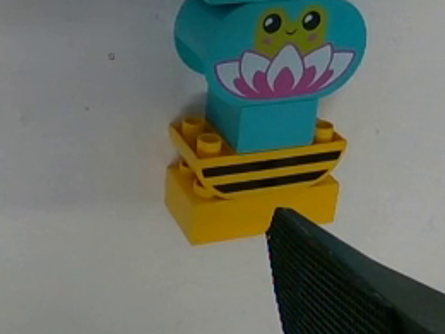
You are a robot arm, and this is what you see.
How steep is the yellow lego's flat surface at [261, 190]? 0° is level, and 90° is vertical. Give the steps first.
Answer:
Normal (right, down, forward): [0.39, 0.46, -0.79]
Up: [0.39, 0.48, -0.78]
Result: 1 degree
